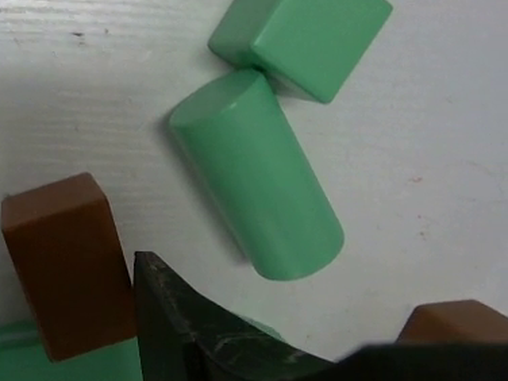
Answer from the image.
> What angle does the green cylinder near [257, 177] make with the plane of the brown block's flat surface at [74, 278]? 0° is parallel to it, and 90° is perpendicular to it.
3 degrees.
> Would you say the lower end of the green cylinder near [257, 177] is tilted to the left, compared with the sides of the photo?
No.
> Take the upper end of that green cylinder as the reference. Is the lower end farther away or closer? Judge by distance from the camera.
Farther away.
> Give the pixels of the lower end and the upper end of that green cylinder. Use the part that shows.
[309, 273] and [206, 84]
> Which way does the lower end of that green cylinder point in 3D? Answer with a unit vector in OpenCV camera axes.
[0.42, 0.79, 0.45]
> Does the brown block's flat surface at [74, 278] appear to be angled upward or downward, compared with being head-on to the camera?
Down.
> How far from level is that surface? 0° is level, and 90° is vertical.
3 degrees.
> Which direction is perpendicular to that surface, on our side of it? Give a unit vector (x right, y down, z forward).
[0.43, 0.31, -0.85]
